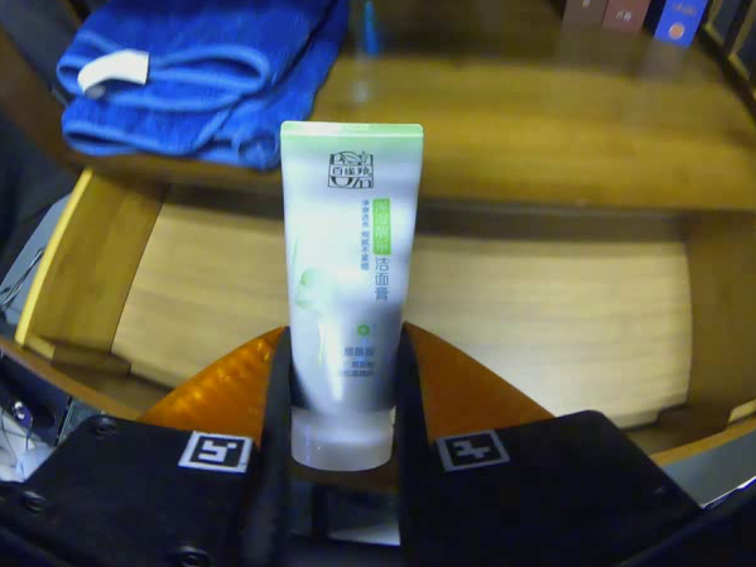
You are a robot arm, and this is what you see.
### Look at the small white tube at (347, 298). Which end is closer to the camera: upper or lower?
upper

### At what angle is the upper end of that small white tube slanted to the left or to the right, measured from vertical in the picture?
right by 4°

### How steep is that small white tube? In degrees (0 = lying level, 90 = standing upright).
24°

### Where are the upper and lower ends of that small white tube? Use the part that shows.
(359, 122) and (333, 469)

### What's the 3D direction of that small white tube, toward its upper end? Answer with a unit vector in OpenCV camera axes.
[0.07, -0.97, -0.24]

